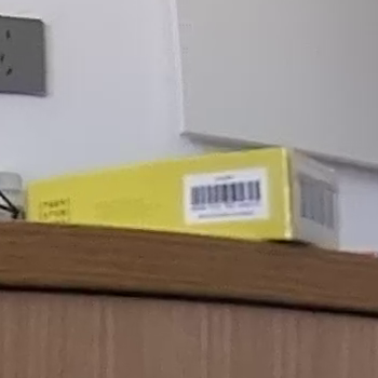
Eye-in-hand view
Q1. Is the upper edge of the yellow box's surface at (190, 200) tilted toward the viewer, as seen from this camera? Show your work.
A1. Normal (right, down, forward): [-0.56, -0.19, -0.81]
Result: No.

